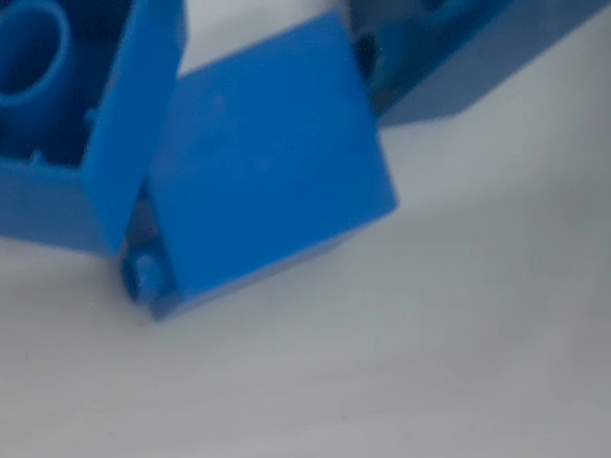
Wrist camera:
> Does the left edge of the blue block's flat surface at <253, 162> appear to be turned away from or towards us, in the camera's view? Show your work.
Normal (right, down, forward): (0.47, -0.30, -0.83)
Result: towards
